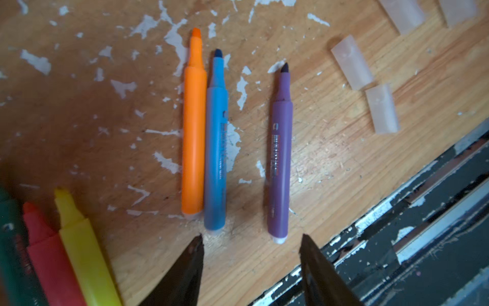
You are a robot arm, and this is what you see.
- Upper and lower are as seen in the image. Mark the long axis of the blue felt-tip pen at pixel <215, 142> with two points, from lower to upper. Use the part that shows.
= <214, 234> and <217, 49>
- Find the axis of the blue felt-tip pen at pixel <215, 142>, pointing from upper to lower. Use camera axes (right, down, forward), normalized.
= (-0.03, 1.00, 0.08)
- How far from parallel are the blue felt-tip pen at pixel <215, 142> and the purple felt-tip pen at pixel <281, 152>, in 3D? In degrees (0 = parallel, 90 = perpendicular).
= 1°.
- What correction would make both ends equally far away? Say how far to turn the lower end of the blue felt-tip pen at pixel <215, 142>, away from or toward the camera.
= Turn it 2° toward the camera.
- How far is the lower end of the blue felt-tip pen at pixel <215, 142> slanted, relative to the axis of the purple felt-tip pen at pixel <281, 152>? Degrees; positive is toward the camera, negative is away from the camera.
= 1
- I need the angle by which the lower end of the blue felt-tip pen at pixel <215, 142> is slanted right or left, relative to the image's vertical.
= 1° left.
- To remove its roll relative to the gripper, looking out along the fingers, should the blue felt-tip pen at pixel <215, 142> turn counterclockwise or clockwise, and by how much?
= Turn it 2° counterclockwise.
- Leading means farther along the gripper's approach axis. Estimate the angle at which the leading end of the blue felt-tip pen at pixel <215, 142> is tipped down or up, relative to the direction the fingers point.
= 66° up.
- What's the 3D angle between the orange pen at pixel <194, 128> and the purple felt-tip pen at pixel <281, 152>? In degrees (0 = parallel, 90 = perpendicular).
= 1°.
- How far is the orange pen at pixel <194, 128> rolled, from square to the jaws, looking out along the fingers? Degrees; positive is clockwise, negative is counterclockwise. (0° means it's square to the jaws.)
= 3
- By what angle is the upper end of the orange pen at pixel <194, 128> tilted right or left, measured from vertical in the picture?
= 1° right.
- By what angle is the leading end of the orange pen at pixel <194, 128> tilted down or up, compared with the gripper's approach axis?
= 66° up.
